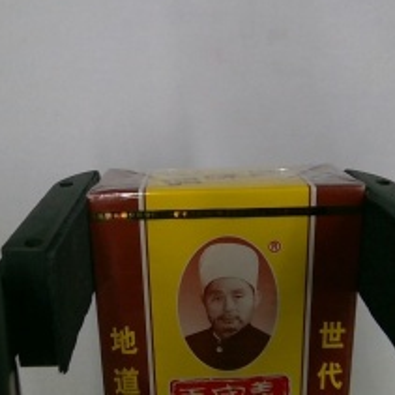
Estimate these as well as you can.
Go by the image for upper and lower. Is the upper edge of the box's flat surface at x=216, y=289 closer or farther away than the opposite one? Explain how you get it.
Normal (right, down, forward): [0.05, 0.27, -0.96]
Result: closer

